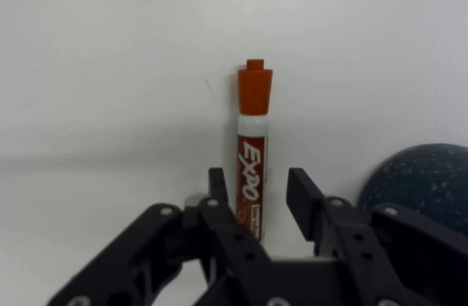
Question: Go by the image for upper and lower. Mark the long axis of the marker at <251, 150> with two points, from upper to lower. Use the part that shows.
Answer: <255, 59> and <248, 239>

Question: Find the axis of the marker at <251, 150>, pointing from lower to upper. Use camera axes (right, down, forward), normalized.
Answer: x=0.02, y=-0.96, z=-0.28

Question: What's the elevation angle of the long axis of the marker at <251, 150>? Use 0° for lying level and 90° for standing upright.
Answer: 2 degrees

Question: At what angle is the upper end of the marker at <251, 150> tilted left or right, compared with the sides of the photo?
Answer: Right by 2 degrees

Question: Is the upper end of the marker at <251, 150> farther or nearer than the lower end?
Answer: Nearer

